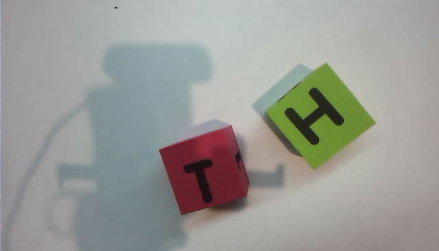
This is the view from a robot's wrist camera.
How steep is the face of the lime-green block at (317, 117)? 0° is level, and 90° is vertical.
1 degree
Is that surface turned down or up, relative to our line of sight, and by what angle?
down by 1 degree
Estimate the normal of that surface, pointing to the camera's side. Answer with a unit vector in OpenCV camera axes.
[-0.14, 0.04, -0.99]
